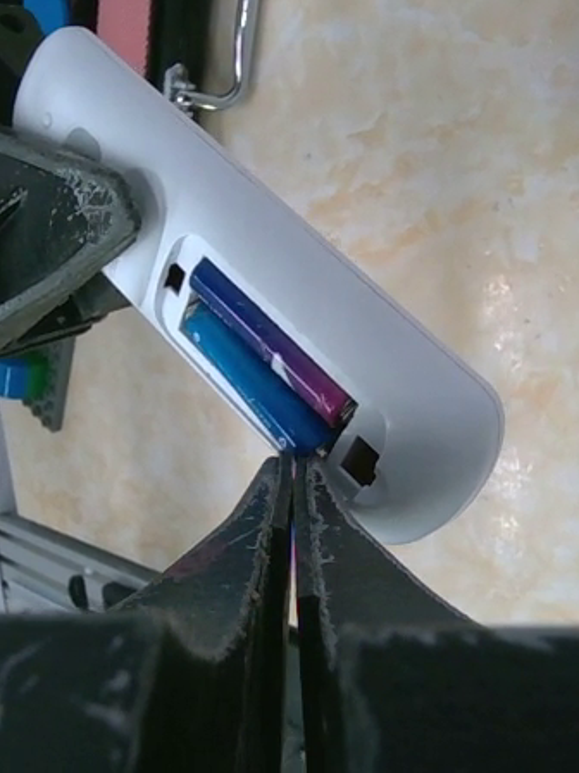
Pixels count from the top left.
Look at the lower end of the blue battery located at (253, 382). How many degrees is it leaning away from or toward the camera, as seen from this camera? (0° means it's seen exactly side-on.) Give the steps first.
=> Ends: lower (320, 453); upper (186, 310)
Axis, upper to lower (right, down, forward): [0.66, 0.68, -0.32]
Result: toward by 21 degrees
